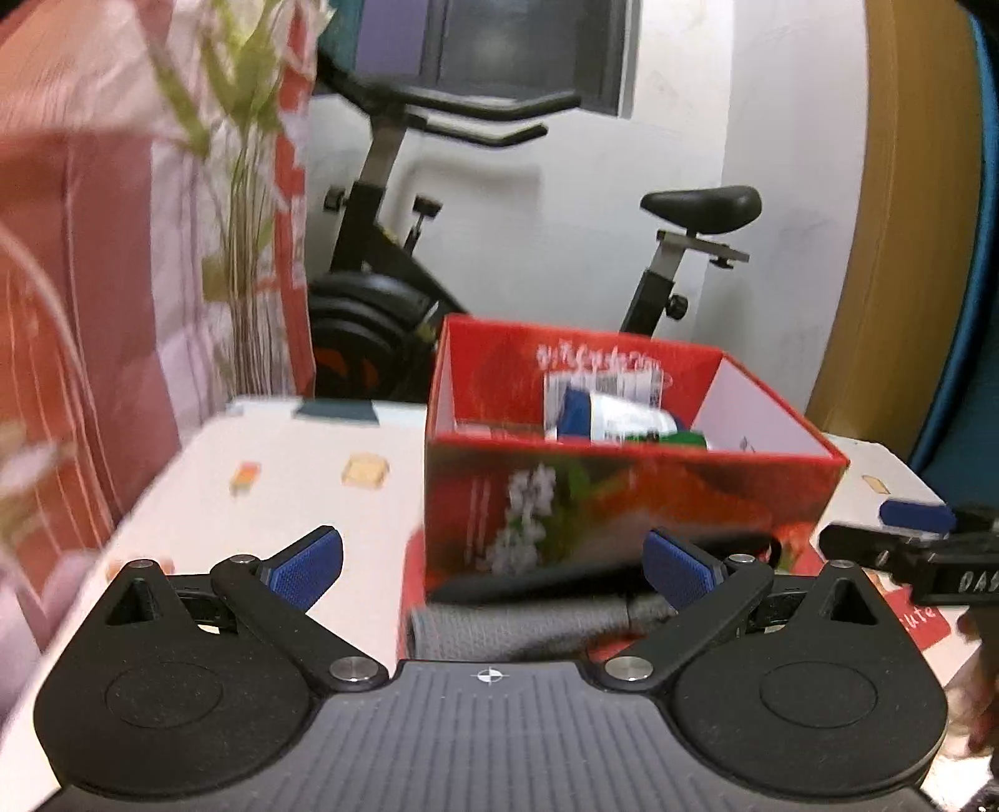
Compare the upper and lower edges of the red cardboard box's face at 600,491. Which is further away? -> The lower edge
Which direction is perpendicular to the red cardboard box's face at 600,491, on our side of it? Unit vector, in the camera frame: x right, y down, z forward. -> (0.04, 0.43, -0.90)
